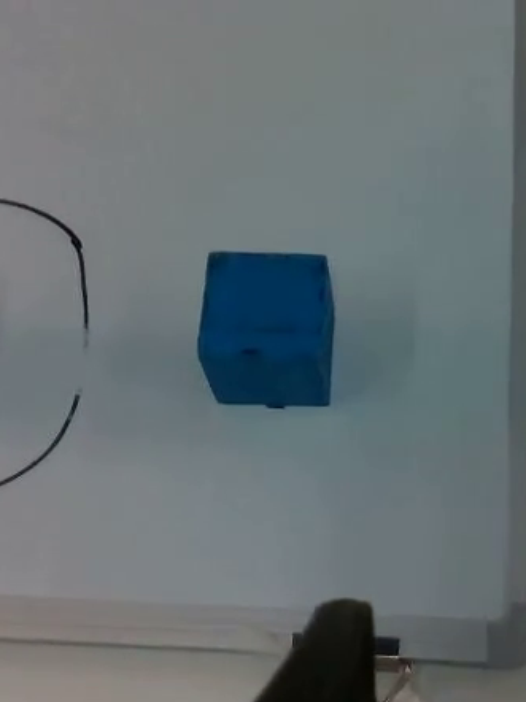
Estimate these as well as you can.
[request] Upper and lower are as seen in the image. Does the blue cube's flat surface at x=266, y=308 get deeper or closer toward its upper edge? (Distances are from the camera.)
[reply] Deeper
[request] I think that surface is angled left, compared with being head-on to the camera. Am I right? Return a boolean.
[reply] True
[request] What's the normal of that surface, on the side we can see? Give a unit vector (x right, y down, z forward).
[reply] x=-0.14, y=-0.46, z=-0.88
